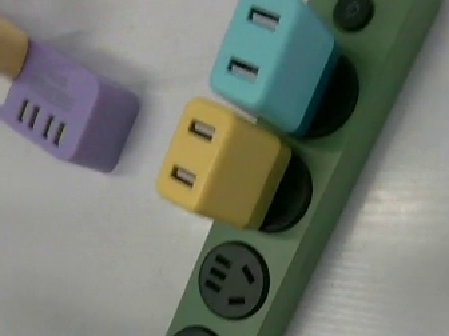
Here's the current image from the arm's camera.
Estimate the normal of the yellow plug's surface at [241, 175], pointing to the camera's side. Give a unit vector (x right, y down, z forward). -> (0.65, 0.30, -0.70)
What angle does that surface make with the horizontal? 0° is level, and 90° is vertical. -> 77 degrees
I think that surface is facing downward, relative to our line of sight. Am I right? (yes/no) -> Yes
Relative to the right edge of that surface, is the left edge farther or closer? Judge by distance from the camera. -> Closer
